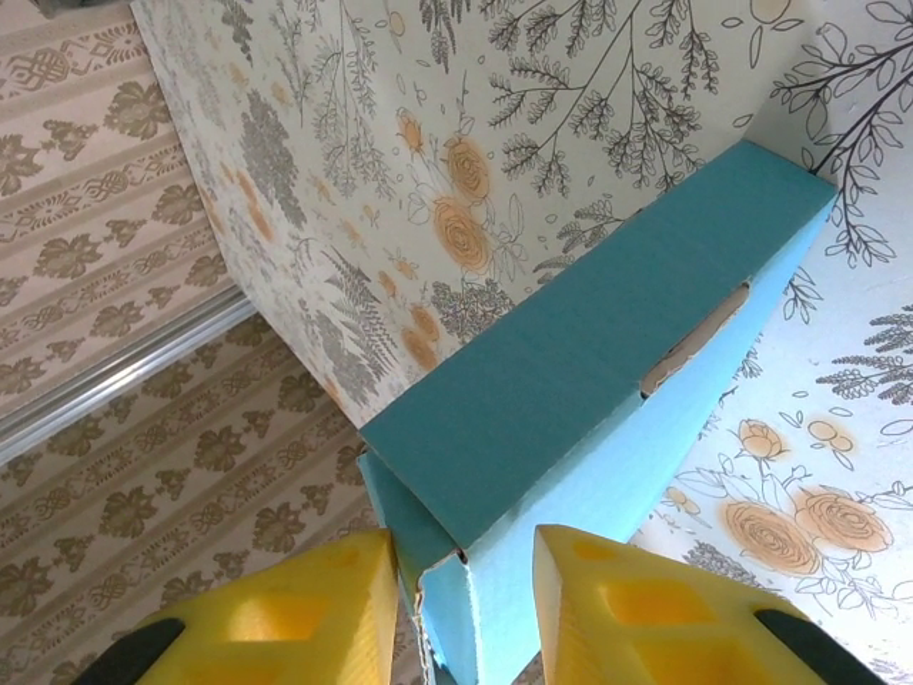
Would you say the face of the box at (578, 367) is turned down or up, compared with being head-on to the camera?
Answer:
up
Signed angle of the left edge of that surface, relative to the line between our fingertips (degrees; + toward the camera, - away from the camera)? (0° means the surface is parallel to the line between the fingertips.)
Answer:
1
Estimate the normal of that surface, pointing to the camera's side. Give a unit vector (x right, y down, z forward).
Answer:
[-0.01, -0.59, -0.81]
